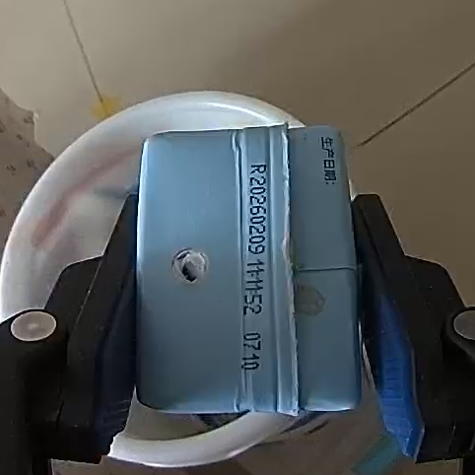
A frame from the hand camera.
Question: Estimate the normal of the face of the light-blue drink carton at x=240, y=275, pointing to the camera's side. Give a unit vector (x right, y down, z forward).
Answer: x=-0.12, y=-0.27, z=-0.96

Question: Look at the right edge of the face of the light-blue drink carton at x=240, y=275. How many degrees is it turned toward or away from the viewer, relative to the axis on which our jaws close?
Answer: 5 degrees toward

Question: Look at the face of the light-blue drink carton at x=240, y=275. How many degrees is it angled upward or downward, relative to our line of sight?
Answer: 12 degrees up

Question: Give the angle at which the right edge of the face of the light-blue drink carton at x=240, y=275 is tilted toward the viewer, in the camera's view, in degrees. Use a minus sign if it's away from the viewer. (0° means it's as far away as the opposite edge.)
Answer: 7

